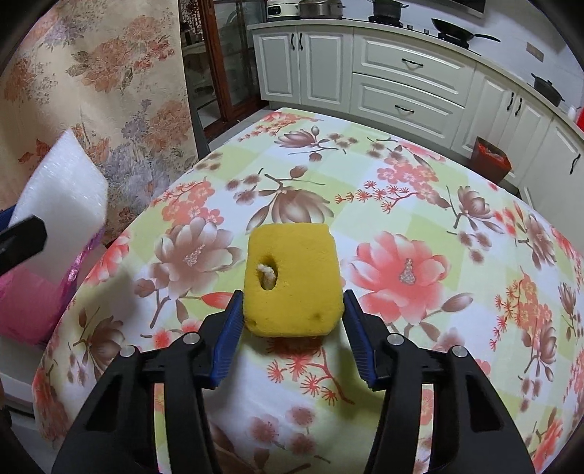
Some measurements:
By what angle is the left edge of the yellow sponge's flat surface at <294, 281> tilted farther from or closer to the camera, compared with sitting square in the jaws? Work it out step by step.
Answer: Normal (right, down, forward): [-0.04, -0.55, -0.84]
Line between the fingertips: [1.00, 0.00, 0.00]
Result: 2 degrees farther.
